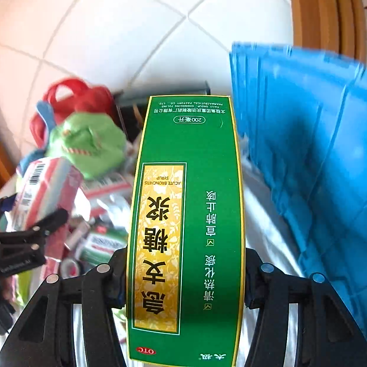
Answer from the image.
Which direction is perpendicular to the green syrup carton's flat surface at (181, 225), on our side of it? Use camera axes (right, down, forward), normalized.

(-0.08, -0.35, -0.93)

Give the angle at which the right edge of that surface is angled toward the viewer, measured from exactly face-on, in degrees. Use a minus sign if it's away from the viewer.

5

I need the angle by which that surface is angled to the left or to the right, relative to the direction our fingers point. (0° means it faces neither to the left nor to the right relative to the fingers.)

5 degrees left

